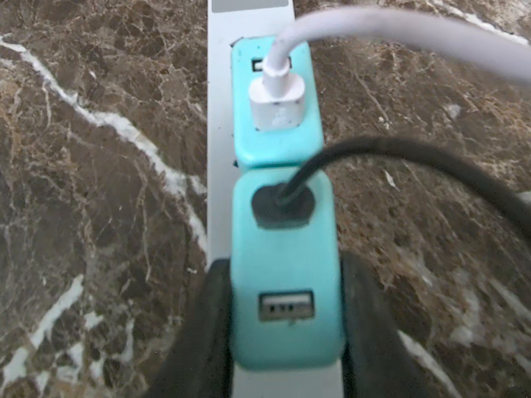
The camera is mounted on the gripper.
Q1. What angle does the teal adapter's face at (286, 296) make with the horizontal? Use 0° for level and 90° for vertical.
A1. 11°

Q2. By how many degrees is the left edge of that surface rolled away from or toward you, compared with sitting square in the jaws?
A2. 0°

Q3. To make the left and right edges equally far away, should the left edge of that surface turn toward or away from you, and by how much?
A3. 0°

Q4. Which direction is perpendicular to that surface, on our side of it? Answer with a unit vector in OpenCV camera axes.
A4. x=-0.06, y=-0.01, z=-1.00

